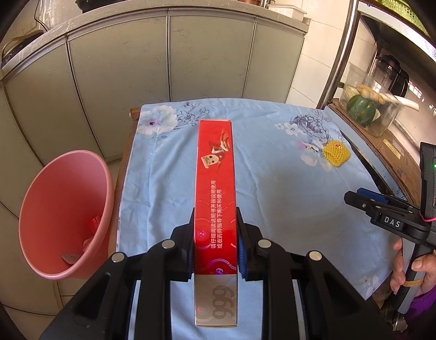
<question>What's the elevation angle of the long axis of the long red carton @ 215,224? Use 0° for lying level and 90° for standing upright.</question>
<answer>17°</answer>
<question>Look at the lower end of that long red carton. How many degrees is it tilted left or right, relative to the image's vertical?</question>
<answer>0°</answer>
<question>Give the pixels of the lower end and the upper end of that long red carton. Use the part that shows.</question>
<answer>216,327 and 215,119</answer>
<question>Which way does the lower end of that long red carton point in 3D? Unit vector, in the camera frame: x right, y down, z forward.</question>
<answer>[0.01, 0.93, -0.38]</answer>
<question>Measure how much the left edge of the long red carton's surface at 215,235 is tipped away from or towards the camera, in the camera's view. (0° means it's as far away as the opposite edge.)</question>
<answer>Towards by 4°</answer>
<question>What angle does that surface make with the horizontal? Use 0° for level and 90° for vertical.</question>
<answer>17°</answer>
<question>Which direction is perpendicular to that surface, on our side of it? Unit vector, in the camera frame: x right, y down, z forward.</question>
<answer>[0.08, -0.38, -0.92]</answer>
